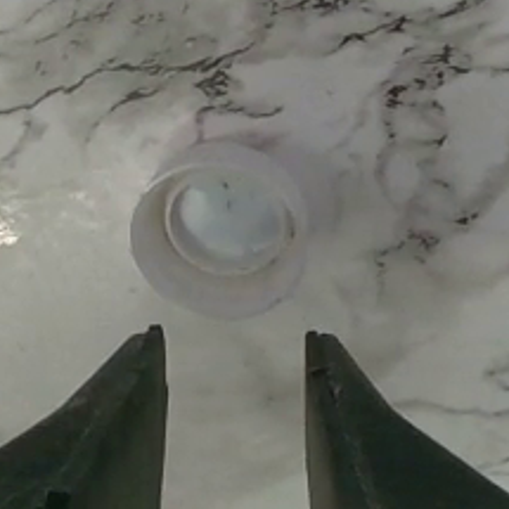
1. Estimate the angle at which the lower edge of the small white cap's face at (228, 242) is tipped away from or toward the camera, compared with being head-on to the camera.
away from the camera by 30°
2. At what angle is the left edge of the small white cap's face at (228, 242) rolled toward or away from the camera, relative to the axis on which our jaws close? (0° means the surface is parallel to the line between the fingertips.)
away from the camera by 9°
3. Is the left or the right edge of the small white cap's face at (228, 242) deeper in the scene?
the left edge
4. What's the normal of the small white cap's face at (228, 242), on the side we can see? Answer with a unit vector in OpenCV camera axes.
[-0.16, 0.50, -0.85]
